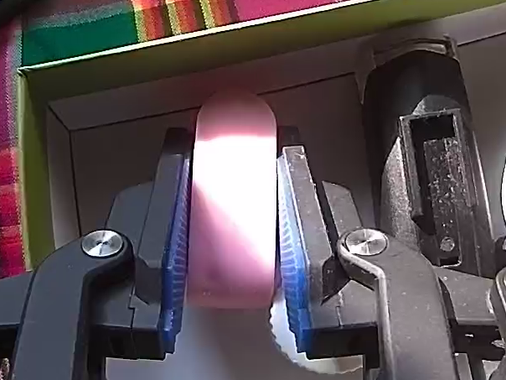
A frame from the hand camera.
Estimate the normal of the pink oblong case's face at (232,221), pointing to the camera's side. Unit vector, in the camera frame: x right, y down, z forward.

[0.11, -0.05, -0.99]

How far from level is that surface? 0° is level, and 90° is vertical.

12°

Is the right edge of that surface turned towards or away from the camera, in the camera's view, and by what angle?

4° away

